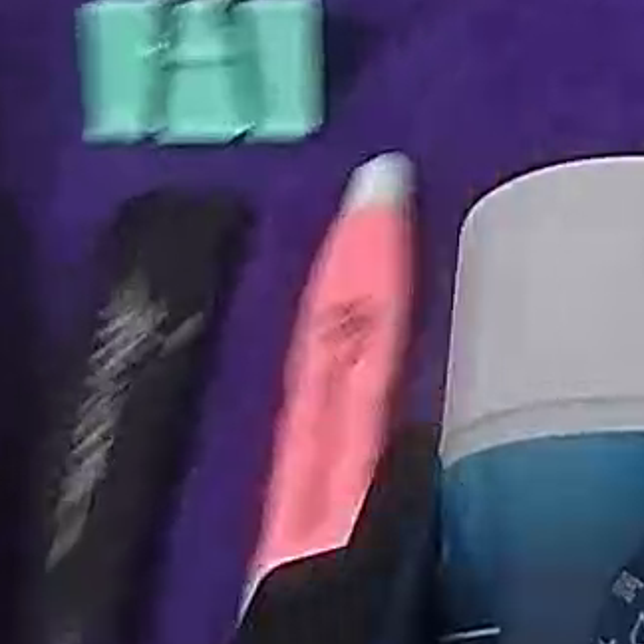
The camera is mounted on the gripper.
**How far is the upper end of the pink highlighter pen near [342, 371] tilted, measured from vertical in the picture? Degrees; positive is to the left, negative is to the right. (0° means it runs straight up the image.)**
-12

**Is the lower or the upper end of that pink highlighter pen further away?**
Upper.

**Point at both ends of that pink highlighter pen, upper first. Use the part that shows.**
[393, 154] and [297, 588]

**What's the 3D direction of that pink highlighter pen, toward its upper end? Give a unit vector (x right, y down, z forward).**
[0.22, -0.86, 0.46]

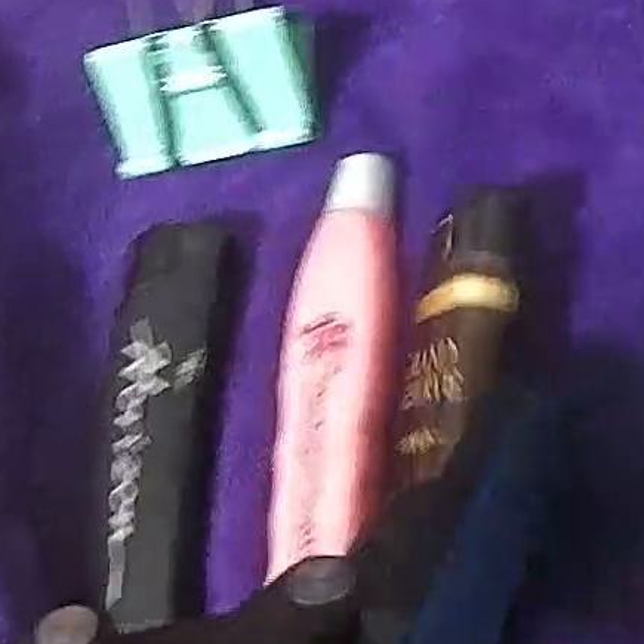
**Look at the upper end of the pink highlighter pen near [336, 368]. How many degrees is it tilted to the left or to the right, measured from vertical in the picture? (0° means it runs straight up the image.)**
7 degrees right.

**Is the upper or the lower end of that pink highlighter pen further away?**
Upper.

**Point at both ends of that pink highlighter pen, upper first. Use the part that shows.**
[372, 153] and [316, 586]

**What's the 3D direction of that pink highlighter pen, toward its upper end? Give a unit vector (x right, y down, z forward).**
[0.17, -0.93, 0.32]

